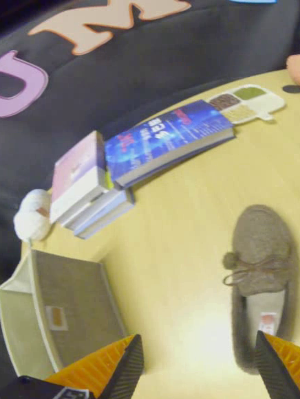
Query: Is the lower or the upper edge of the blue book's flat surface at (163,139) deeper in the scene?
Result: upper
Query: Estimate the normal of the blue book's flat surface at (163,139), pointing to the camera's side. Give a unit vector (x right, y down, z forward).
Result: x=-0.44, y=-0.52, z=-0.74
